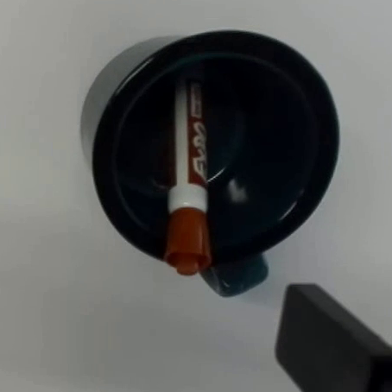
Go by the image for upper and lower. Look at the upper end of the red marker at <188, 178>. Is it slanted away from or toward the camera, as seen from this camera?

away

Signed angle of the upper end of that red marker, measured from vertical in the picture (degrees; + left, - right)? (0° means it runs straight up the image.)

0

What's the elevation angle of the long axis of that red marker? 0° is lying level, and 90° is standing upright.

46°

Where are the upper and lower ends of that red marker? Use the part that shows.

<188, 78> and <187, 274>

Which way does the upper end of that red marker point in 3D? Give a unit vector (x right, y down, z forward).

x=-0.01, y=-0.85, z=0.53

